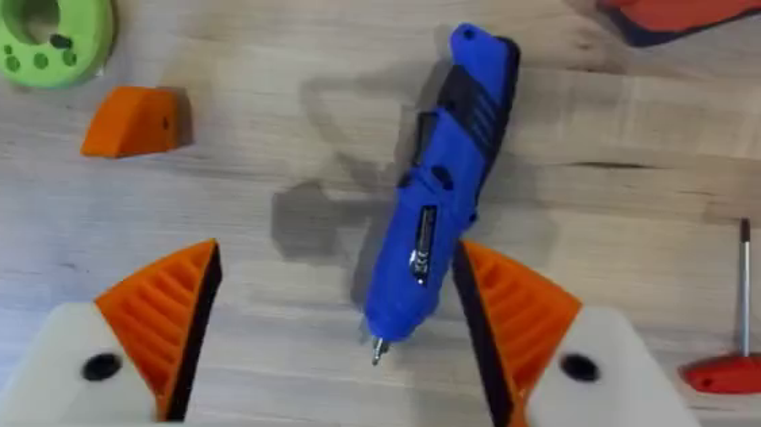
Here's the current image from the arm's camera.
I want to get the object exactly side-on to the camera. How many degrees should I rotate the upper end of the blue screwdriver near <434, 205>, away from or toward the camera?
turn it 4 degrees away from the camera
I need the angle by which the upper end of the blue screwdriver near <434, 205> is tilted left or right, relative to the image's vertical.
21 degrees right
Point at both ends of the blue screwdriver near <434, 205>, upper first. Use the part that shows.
<499, 32> and <375, 364>
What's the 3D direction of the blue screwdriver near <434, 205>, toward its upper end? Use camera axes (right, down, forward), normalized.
[0.33, -0.94, -0.11]
